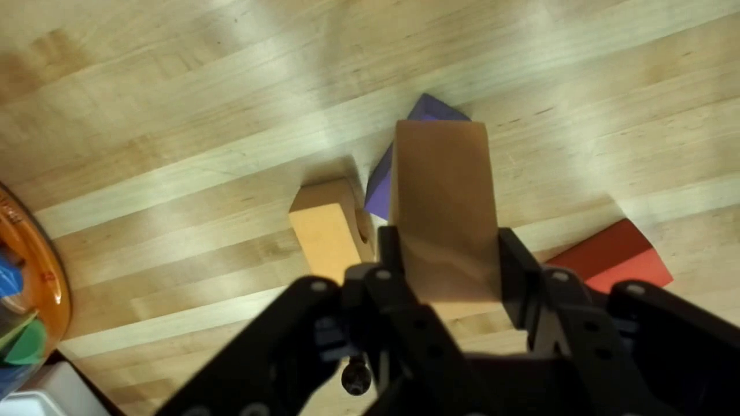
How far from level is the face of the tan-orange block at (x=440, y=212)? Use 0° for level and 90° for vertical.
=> 51°.
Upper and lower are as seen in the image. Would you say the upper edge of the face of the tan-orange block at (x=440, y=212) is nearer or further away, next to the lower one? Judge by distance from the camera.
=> Further away.
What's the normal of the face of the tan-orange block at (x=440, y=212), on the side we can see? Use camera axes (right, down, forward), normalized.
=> x=0.01, y=-0.34, z=-0.94
